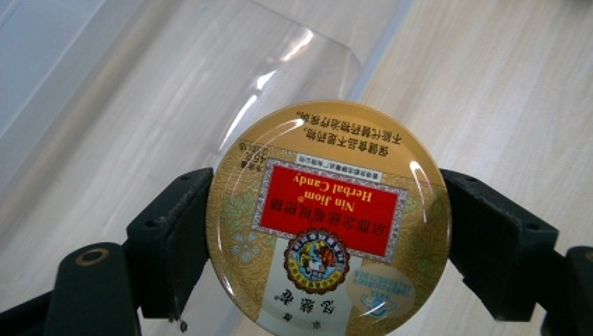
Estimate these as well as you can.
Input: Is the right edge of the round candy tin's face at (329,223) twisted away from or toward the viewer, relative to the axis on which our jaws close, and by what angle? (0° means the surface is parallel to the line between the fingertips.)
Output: 1 degree toward the viewer
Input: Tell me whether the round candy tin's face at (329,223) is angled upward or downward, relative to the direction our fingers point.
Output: Upward
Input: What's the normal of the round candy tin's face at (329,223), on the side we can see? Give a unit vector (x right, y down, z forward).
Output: [-0.02, -0.07, -1.00]
